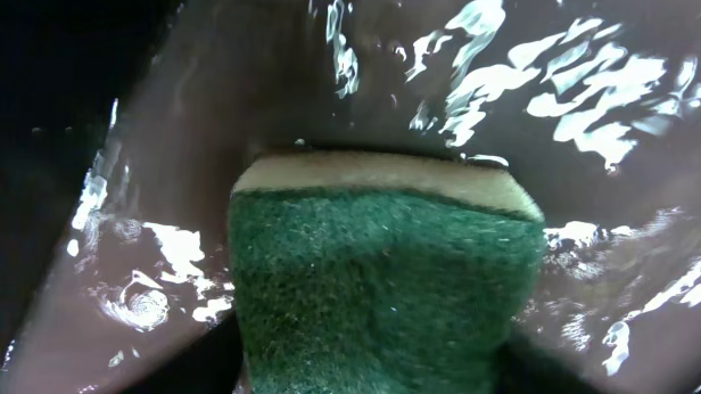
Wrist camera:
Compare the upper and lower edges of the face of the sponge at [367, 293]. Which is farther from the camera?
lower
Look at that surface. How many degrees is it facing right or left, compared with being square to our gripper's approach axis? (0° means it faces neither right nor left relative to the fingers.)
left by 2 degrees
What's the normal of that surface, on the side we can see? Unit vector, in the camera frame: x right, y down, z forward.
(-0.07, 0.21, -0.98)
